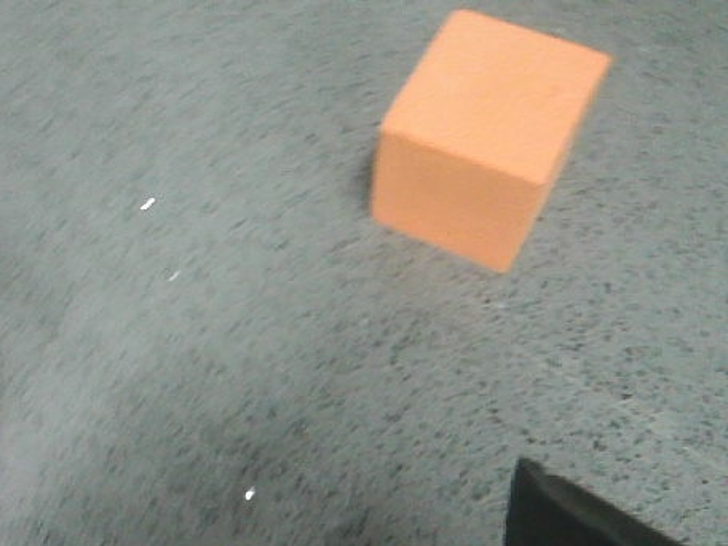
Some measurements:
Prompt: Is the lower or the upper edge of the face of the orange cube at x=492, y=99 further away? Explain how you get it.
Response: Normal (right, down, forward): [0.02, -0.48, -0.88]
Result: the upper edge

